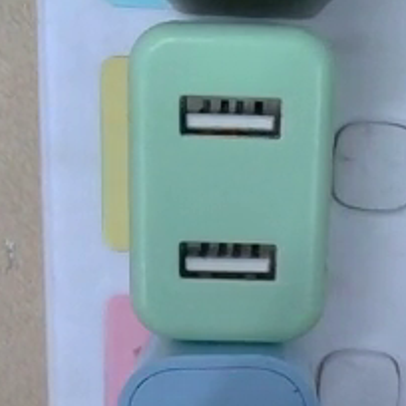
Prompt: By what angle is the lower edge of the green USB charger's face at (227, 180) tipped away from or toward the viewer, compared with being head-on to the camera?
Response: Away by 1 deg

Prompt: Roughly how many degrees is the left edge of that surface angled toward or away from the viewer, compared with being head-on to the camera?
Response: Toward by 3 deg

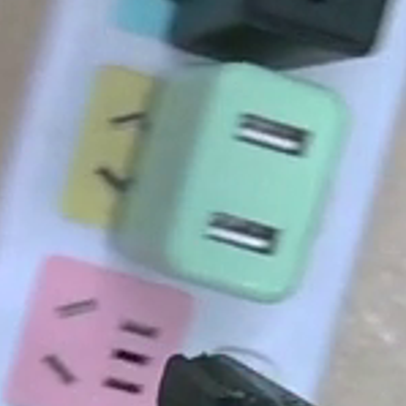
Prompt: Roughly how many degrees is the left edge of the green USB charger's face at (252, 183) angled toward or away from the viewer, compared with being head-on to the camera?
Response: Toward by 18 deg

